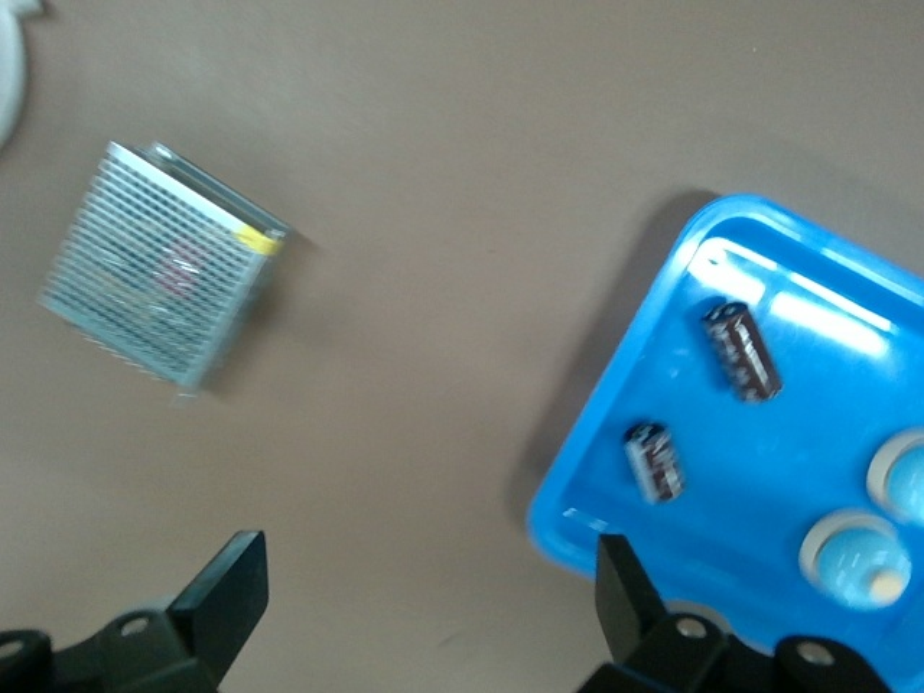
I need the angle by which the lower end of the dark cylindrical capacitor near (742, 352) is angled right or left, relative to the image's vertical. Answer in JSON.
{"direction": "right", "degrees": 27}

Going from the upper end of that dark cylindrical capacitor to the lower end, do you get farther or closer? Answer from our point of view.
Farther

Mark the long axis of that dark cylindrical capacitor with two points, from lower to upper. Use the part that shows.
(767, 400) and (718, 306)

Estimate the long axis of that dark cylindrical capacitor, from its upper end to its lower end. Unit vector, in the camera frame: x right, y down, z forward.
x=0.53, y=0.83, z=0.18

